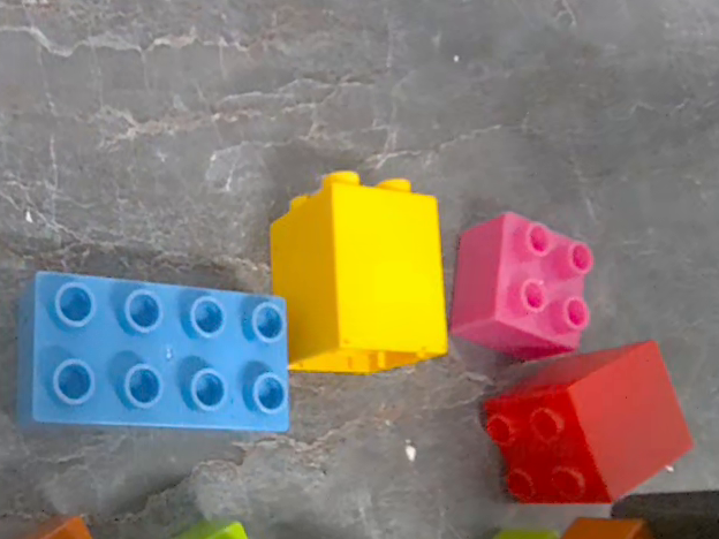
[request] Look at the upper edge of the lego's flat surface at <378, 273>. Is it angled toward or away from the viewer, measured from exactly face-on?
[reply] away from the viewer
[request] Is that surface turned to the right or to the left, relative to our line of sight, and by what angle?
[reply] 38 deg to the right
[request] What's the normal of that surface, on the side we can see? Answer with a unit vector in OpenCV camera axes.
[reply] x=0.57, y=-0.24, z=-0.78
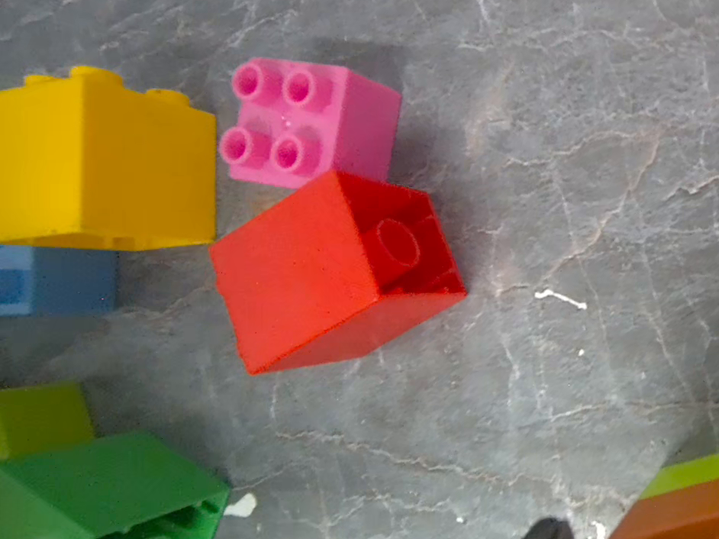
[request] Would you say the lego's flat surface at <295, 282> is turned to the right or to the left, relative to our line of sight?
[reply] to the left
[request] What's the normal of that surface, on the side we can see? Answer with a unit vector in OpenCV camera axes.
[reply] x=-0.70, y=-0.03, z=-0.72
